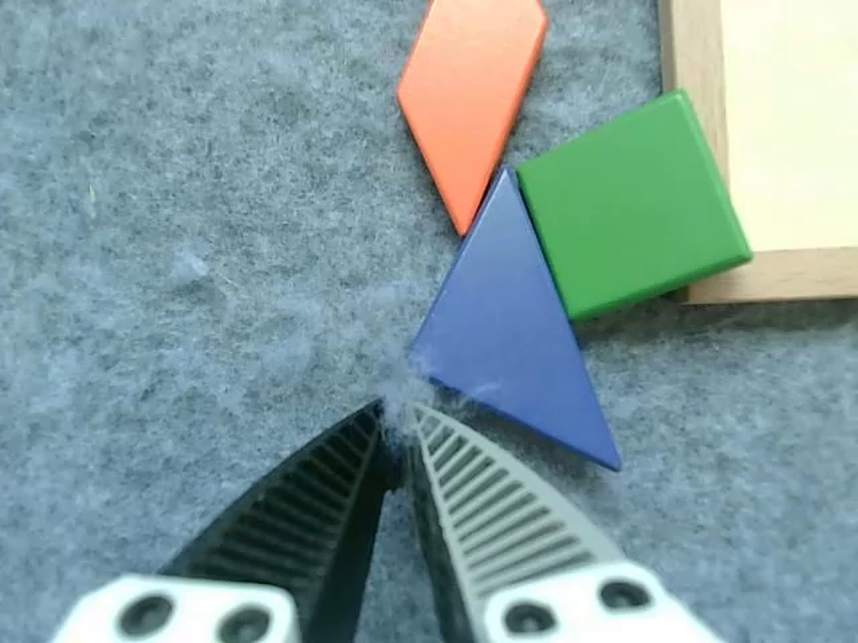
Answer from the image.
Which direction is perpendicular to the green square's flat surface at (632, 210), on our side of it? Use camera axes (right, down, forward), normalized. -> [-0.45, -0.03, -0.89]
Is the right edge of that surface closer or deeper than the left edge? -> Closer.
